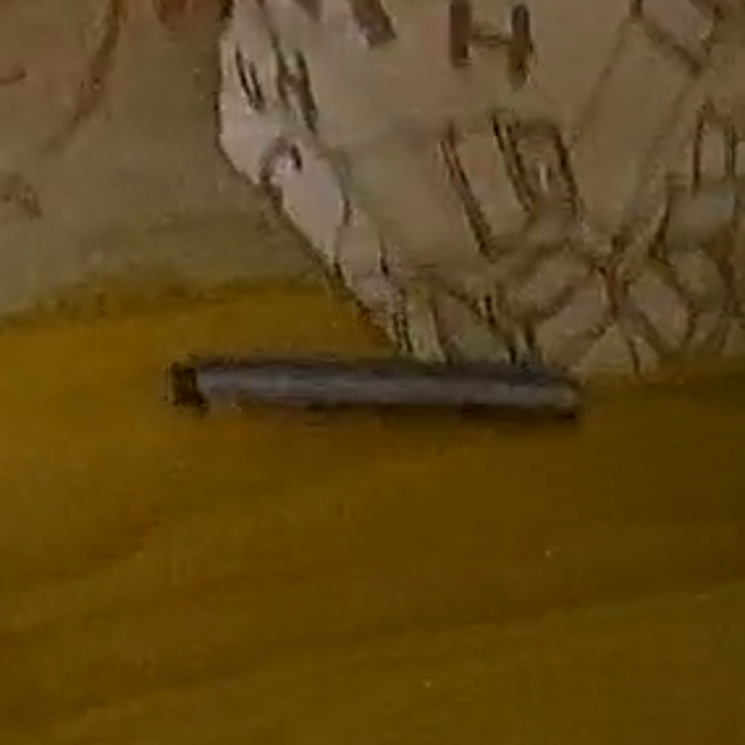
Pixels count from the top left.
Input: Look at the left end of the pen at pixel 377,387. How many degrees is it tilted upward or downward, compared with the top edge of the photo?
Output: up by 3°
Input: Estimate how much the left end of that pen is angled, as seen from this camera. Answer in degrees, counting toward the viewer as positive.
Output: 15
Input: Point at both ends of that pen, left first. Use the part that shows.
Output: 170,383 and 583,401
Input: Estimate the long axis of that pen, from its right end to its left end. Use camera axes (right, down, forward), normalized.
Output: x=-0.97, y=0.02, z=-0.25
